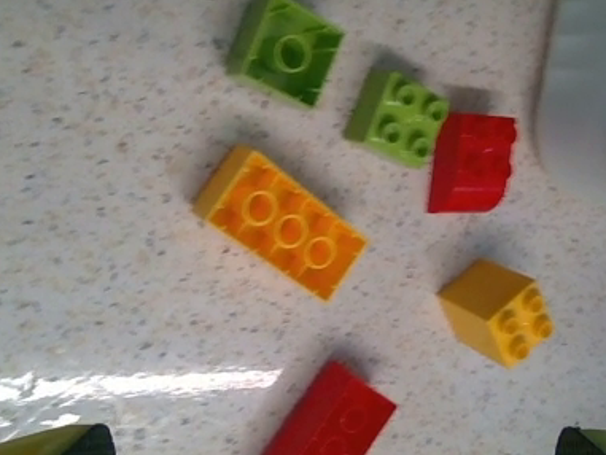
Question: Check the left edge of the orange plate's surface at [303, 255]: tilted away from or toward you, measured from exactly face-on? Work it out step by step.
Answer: Normal (right, down, forward): x=0.44, y=0.14, z=-0.89
Result: Toward.

